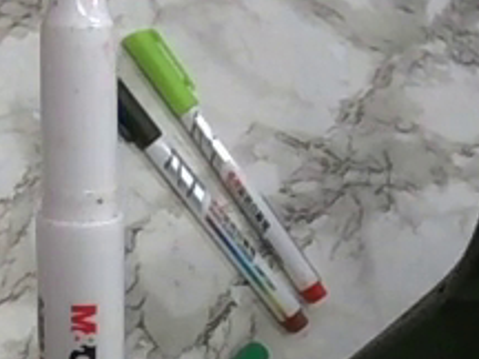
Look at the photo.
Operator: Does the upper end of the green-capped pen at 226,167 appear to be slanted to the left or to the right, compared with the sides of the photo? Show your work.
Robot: Ends: upper 133,31; lower 318,301
Result: To the left.
